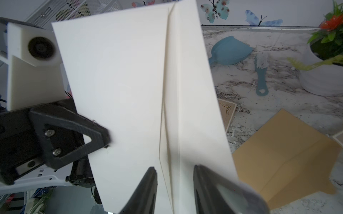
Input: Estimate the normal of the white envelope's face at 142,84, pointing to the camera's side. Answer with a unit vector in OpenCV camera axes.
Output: [-0.31, 0.33, -0.89]
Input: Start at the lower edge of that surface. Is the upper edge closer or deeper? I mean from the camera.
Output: closer
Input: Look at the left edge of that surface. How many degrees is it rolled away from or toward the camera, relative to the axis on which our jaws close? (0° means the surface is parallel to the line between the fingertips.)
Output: away from the camera by 17°
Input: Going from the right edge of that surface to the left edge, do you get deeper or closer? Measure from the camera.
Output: deeper
